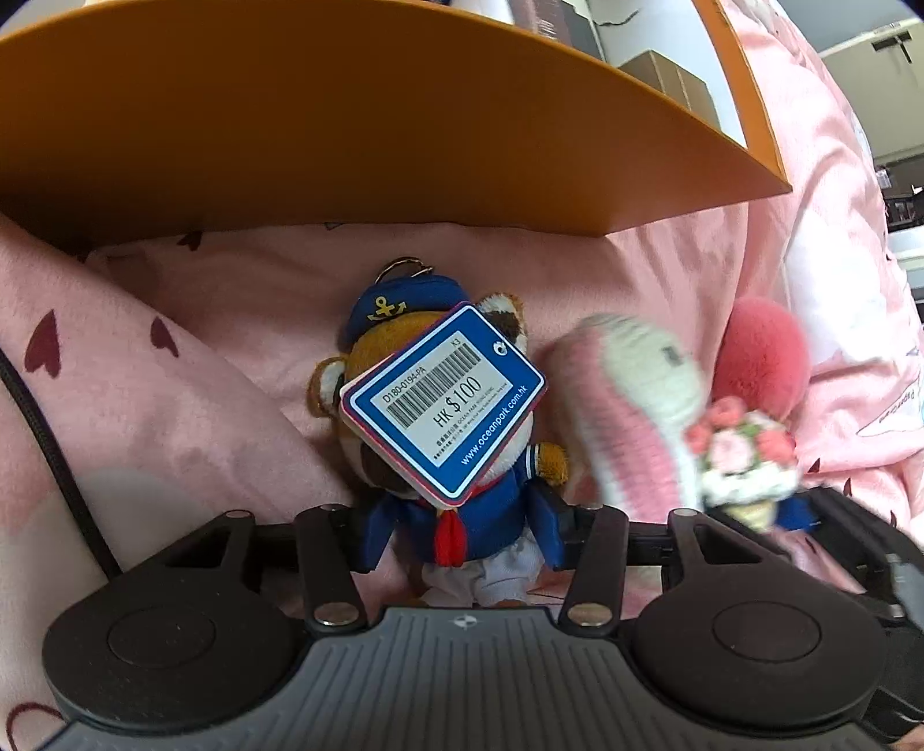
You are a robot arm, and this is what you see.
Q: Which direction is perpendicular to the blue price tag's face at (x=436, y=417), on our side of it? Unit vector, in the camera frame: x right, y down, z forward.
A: (0.42, -0.40, -0.81)
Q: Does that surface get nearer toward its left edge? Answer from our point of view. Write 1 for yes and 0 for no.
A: 1
